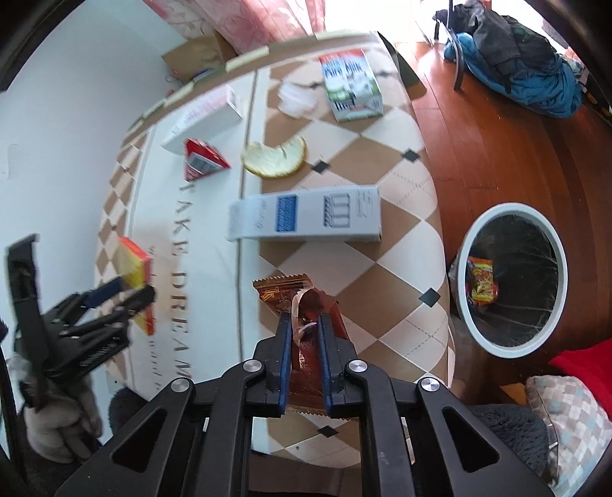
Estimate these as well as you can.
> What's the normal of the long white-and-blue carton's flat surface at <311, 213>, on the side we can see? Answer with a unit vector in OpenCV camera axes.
(-0.33, -0.14, -0.93)
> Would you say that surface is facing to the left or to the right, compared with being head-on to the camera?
left
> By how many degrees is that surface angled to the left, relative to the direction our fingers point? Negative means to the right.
21
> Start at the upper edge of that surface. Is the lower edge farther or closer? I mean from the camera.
closer
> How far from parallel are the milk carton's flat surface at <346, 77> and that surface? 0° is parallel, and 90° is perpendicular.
1°
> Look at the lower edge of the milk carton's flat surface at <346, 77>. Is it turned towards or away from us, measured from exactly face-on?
towards
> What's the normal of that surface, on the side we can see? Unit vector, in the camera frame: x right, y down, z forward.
(-0.33, -0.17, -0.93)
